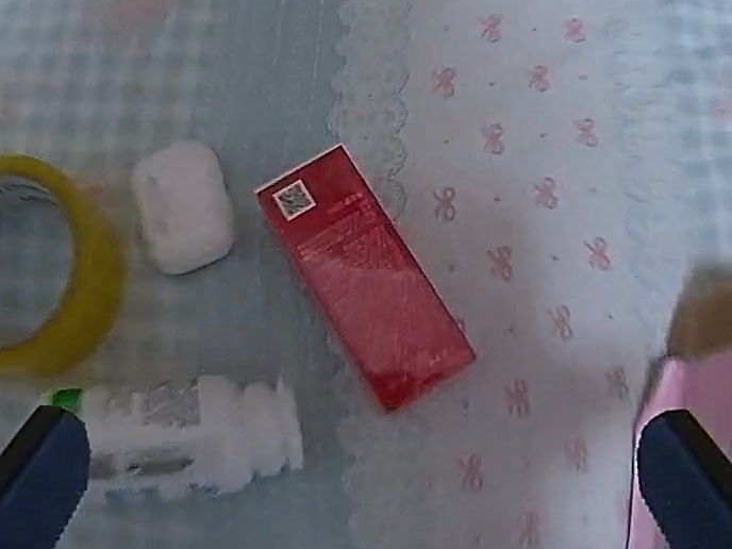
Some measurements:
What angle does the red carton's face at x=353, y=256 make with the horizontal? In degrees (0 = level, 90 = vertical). 3 degrees
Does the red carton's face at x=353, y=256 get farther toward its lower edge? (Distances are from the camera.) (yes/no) no
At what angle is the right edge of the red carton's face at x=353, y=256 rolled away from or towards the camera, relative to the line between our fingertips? away by 3 degrees
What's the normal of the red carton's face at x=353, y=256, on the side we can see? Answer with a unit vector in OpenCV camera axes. [0.07, -0.22, -0.97]
